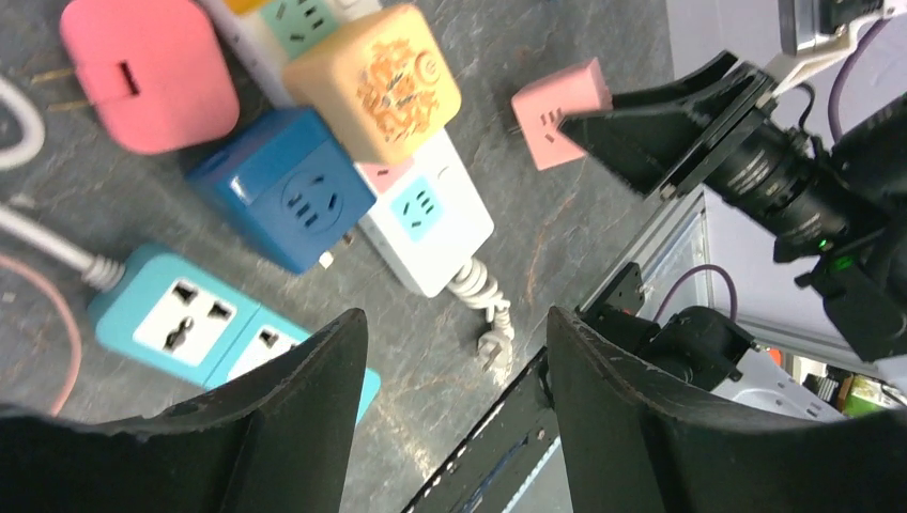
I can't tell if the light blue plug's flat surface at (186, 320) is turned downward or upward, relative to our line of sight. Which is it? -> Down.
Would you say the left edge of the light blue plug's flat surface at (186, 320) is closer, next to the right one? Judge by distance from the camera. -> Yes.
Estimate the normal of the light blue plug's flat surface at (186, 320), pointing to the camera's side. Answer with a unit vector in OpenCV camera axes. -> (0.66, 0.18, -0.73)
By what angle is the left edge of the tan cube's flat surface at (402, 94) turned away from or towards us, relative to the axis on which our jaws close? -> Towards by 41°.
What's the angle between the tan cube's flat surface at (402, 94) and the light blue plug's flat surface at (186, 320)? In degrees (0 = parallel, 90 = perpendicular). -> 1°.
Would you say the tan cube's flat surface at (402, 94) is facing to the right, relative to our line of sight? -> Yes.
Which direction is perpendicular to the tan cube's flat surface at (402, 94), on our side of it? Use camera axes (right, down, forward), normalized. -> (0.65, 0.20, -0.73)
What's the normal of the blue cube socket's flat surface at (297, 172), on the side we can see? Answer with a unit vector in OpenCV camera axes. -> (0.66, 0.18, -0.73)
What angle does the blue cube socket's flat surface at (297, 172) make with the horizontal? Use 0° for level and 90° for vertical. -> 0°.
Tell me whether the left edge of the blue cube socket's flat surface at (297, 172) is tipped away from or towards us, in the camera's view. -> Towards.
